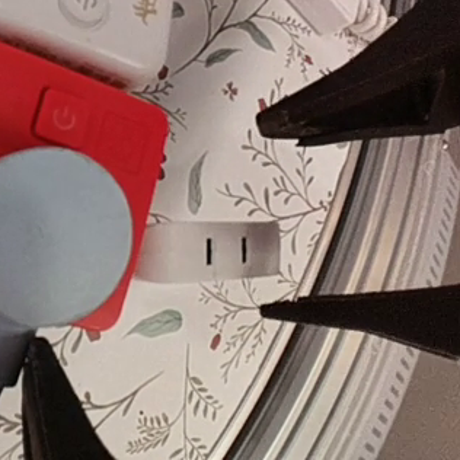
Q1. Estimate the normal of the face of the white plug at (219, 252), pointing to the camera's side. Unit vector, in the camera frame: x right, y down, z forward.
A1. x=0.66, y=-0.01, z=-0.75

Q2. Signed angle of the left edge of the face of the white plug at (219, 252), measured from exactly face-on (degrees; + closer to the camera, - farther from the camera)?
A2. 40

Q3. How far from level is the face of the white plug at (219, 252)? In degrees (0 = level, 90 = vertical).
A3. 1°

